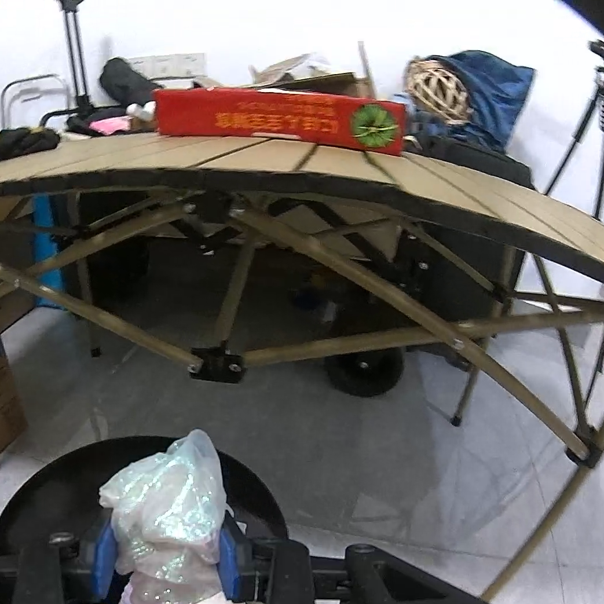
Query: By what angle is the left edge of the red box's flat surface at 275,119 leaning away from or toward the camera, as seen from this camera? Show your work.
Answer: Normal (right, down, forward): (-0.16, 0.45, -0.88)
Result: 11° away
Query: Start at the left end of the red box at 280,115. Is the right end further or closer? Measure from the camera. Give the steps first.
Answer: Ends: right 404,135; left 155,112
Axis, left to right (right, down, forward): (0.98, 0.19, -0.08)
Result: Closer
